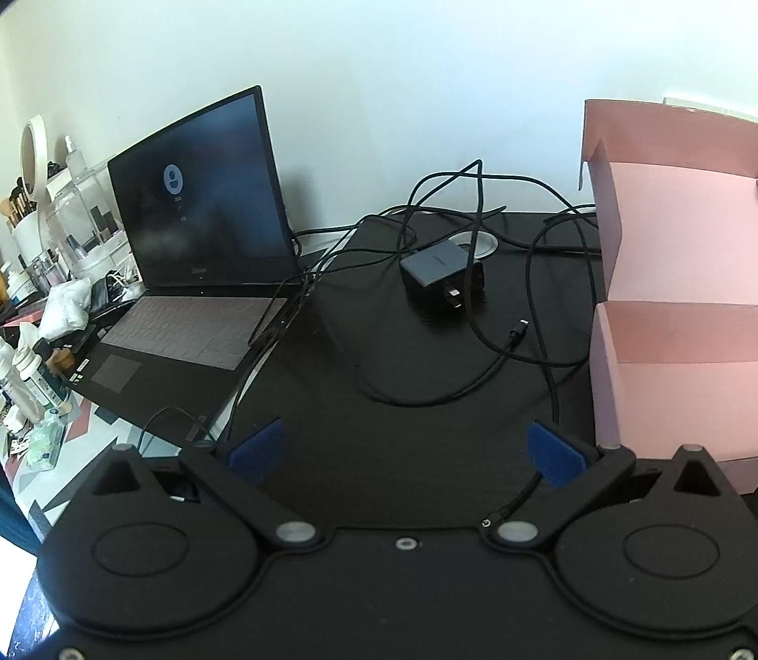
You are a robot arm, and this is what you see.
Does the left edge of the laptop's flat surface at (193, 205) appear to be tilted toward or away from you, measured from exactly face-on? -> away
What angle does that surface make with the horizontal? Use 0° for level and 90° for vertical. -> 78 degrees
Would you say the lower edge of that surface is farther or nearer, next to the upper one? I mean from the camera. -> farther
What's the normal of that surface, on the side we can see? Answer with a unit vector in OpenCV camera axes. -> [-0.37, 0.52, -0.77]
